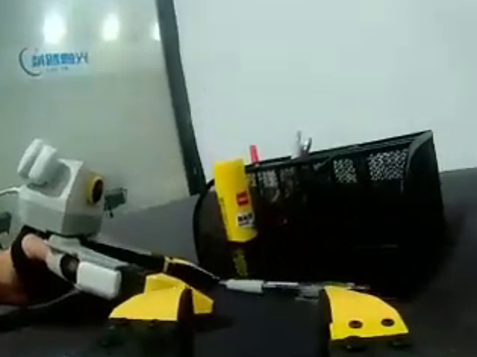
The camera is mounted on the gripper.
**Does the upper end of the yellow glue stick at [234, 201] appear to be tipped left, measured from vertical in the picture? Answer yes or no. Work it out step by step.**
Ends: upper [226, 160]; lower [243, 242]
Result: yes

